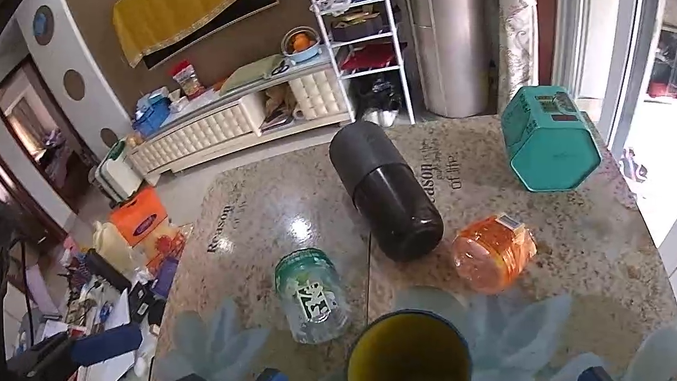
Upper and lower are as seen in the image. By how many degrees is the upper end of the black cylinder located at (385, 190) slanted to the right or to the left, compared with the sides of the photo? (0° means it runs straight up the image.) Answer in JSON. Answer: {"direction": "left", "degrees": 29}
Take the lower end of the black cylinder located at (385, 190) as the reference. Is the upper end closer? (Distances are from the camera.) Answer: No.
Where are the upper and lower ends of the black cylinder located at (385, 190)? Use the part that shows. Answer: (348, 124) and (422, 256)
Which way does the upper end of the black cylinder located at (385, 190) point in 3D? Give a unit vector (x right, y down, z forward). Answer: (-0.32, -0.70, 0.64)
